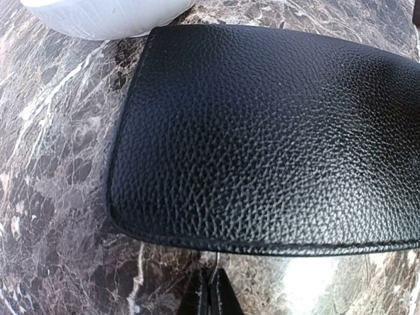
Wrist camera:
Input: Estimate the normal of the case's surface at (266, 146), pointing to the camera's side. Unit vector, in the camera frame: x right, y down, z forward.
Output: (-0.05, -0.32, -0.95)
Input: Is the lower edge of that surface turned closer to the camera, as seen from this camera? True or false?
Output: True
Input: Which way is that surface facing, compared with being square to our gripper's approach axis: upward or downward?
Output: Up
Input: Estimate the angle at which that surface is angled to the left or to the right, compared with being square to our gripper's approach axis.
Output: Left by 4 deg
